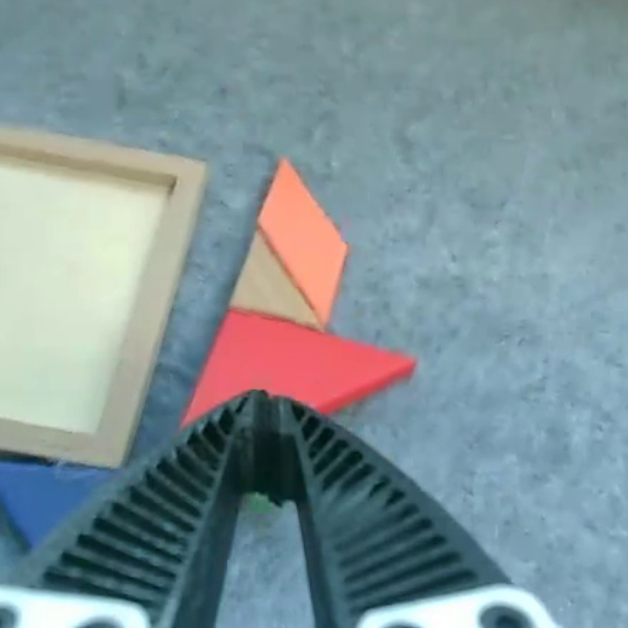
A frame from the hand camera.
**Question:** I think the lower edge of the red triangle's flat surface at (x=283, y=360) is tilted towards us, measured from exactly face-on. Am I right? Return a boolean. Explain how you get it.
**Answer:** Normal (right, down, forward): x=0.09, y=-0.51, z=-0.86
Result: true

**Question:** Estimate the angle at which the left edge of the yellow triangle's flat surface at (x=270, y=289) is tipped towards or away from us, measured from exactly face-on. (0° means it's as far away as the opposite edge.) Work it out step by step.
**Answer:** Normal (right, down, forward): x=0.12, y=-0.44, z=-0.89
Result: 4 degrees towards

